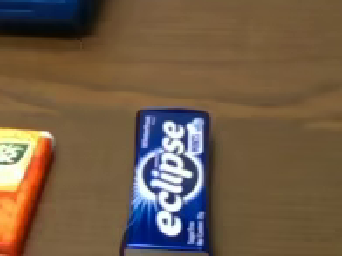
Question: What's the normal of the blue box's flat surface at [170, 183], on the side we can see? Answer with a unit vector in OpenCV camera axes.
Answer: [0.01, -0.66, -0.75]

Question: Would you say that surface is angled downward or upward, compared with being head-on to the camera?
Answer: upward

